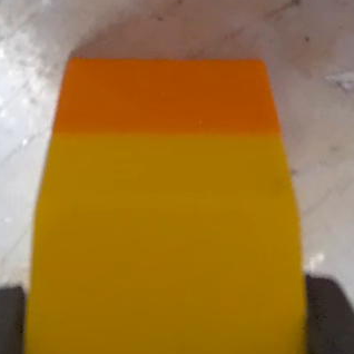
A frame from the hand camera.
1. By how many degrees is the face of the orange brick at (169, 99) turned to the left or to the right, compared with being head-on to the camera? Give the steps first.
Normal (right, down, forward): (0.04, -0.81, -0.59)
Result: Right by 3°
